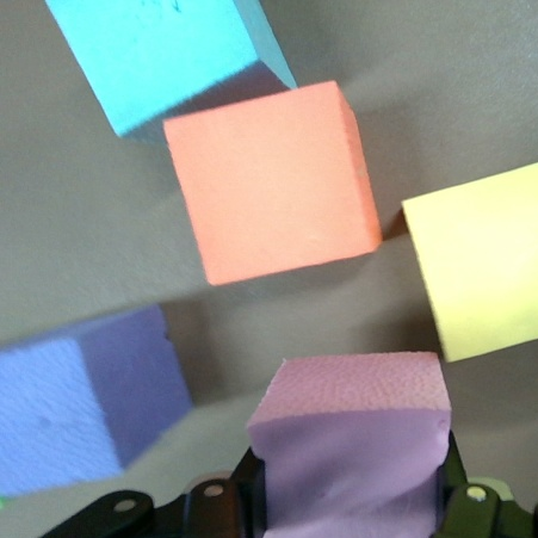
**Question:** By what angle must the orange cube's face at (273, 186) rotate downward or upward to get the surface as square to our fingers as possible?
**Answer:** Turn it 5° upward

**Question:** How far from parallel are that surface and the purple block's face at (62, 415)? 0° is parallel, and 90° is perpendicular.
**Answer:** 1°

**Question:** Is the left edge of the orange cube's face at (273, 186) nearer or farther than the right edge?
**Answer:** Farther

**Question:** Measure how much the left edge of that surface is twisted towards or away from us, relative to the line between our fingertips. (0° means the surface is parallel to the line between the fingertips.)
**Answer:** 4° away from us

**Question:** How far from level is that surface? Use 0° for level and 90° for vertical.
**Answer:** 1°

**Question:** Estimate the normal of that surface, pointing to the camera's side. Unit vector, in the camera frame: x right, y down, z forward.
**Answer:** [-0.30, 0.13, -0.94]

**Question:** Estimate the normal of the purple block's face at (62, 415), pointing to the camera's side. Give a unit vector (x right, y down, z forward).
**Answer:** [-0.31, 0.12, -0.94]

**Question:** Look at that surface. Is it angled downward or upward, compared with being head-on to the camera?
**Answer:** Downward

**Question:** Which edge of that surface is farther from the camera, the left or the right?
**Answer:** The left edge

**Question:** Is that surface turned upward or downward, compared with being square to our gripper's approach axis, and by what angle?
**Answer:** 4° downward

